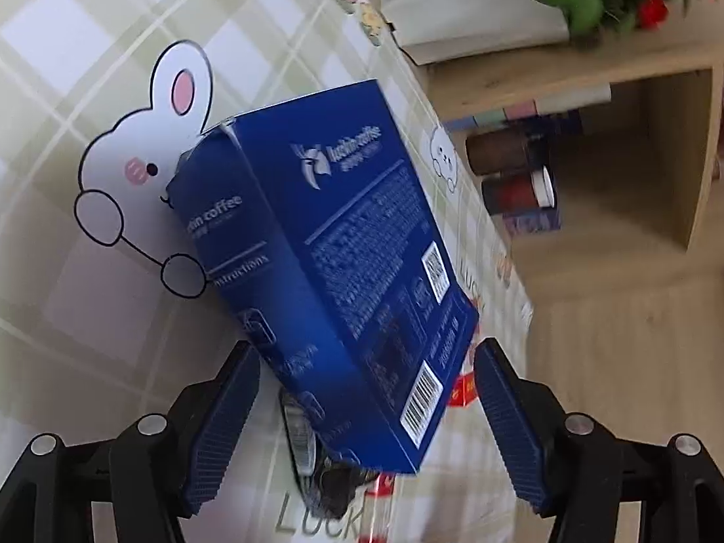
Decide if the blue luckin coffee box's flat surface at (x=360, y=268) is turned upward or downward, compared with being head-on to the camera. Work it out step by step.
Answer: Normal (right, down, forward): x=0.83, y=-0.16, z=-0.54
Result: upward
